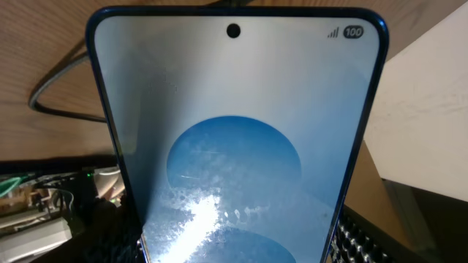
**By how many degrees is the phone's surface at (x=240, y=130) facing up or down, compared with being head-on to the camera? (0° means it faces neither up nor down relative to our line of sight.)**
Down by 26°

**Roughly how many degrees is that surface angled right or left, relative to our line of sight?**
0°

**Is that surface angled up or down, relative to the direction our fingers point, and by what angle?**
0°

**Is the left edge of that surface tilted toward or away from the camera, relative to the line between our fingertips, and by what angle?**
Away by 1°

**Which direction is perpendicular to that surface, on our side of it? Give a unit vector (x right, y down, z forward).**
(-0.02, 0.44, -0.90)

